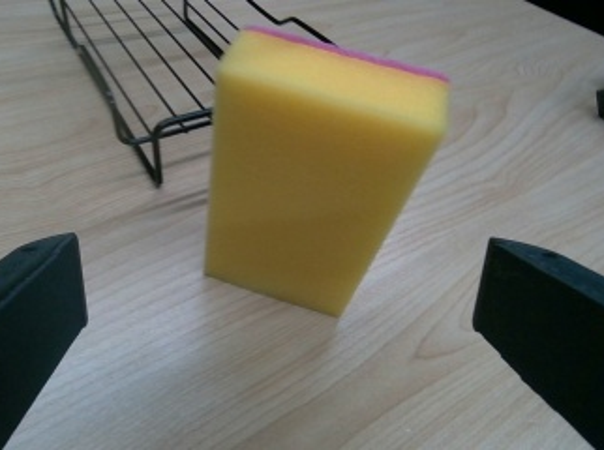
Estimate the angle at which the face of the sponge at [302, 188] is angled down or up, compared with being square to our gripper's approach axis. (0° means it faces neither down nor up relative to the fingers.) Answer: Down by 30 degrees.
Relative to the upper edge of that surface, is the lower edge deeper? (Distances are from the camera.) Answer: Yes.
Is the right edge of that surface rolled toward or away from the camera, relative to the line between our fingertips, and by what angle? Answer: Toward by 16 degrees.
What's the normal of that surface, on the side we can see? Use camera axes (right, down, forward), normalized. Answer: [-0.18, 0.71, -0.68]
